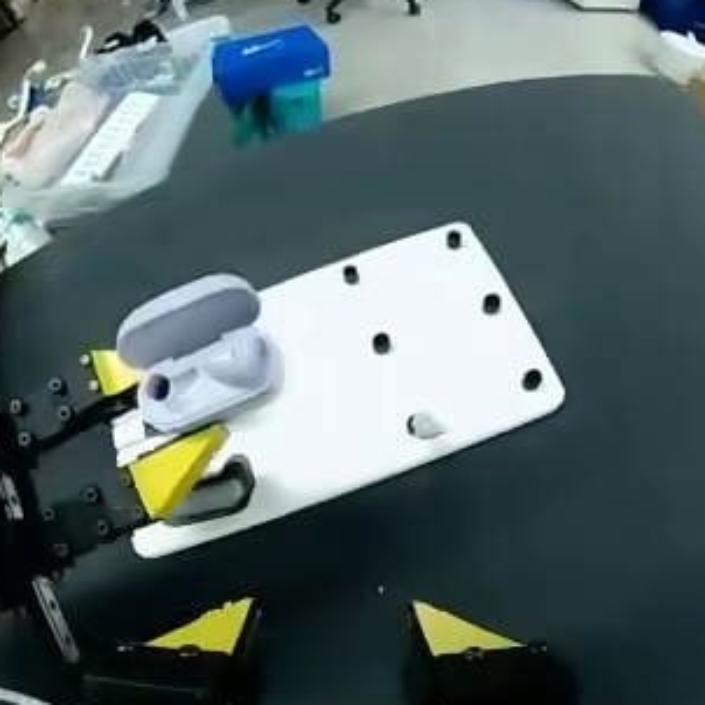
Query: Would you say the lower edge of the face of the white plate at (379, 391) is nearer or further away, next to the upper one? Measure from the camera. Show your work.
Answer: Normal (right, down, forward): x=-0.12, y=-0.44, z=-0.89
Result: nearer
